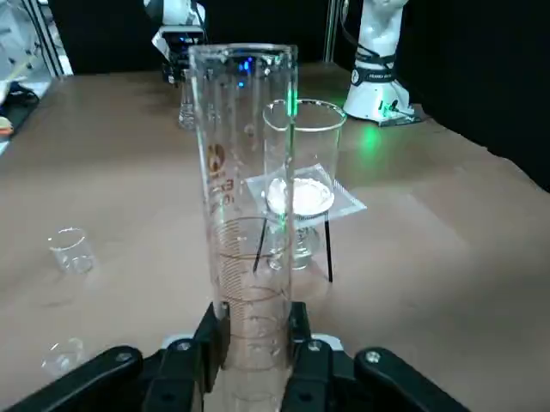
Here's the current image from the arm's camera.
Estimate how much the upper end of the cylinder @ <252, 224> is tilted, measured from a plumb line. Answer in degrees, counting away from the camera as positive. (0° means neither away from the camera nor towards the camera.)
17
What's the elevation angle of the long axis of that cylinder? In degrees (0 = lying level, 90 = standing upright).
73°.
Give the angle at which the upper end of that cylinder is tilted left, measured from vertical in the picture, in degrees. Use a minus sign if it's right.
4
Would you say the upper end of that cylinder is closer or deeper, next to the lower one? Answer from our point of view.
Closer.
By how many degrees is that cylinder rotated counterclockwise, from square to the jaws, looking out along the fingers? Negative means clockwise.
1
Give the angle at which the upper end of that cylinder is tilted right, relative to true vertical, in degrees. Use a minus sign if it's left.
-2
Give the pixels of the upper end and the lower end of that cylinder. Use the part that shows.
<241, 44> and <263, 410>
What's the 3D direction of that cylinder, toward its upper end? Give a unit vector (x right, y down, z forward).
x=-0.03, y=-0.94, z=-0.35
